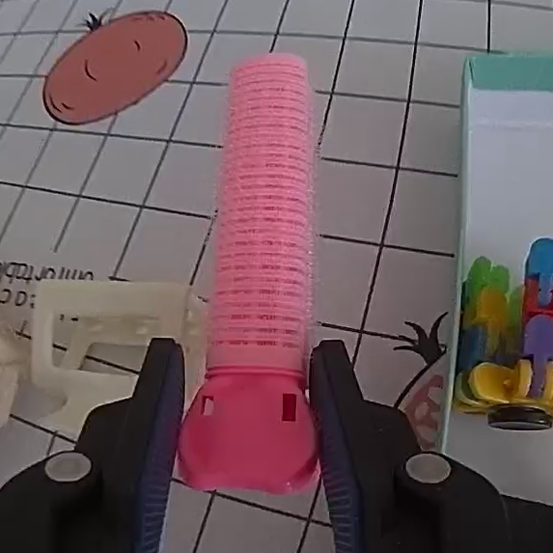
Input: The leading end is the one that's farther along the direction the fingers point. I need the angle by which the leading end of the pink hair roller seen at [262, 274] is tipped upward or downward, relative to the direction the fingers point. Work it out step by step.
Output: Ends: upper [274, 54]; lower [248, 493]
Axis, lower to upper (right, down, forward): [0.05, -0.95, 0.30]
Fingers: [-0.06, -0.38, 0.92]
Result: upward by 51°
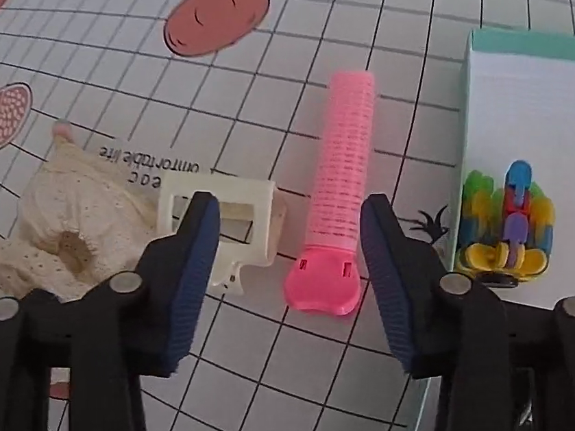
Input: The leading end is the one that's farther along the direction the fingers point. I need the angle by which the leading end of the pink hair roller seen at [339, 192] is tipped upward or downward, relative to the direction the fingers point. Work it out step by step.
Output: Ends: upper [354, 70]; lower [321, 313]
Axis, lower to upper (right, down, forward): [0.17, -0.95, 0.27]
Fingers: [-0.01, -0.52, 0.85]
Result: upward by 43°
